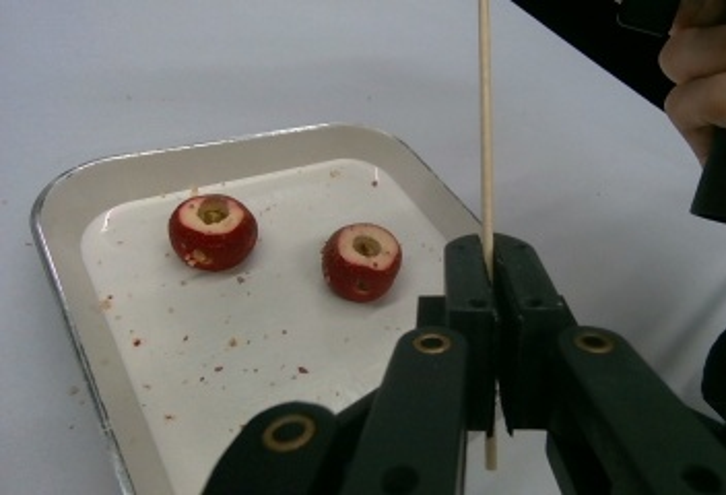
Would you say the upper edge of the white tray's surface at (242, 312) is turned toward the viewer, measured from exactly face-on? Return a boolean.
false
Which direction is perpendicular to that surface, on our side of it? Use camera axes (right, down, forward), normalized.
x=0.18, y=-0.66, z=-0.73
